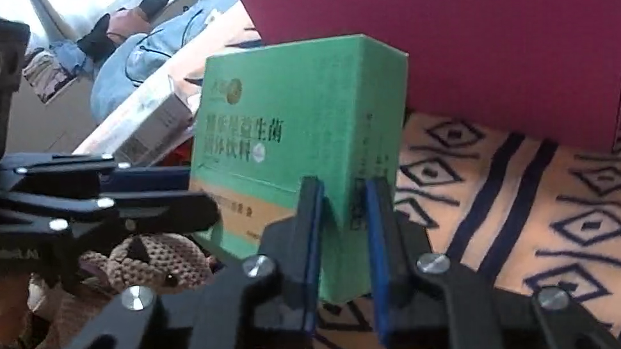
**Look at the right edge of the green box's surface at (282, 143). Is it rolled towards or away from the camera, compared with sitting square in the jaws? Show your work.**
Normal (right, down, forward): x=-0.70, y=-0.05, z=-0.72
Line between the fingertips: x=1.00, y=0.01, z=-0.07
Result: Towards

